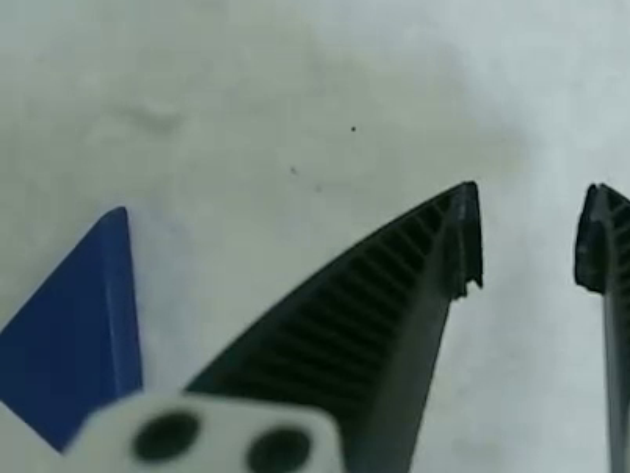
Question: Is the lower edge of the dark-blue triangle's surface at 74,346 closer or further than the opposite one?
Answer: further

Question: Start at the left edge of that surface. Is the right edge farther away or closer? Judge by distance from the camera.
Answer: closer

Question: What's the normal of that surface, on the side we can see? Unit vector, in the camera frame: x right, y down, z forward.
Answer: x=-0.28, y=0.24, z=-0.93

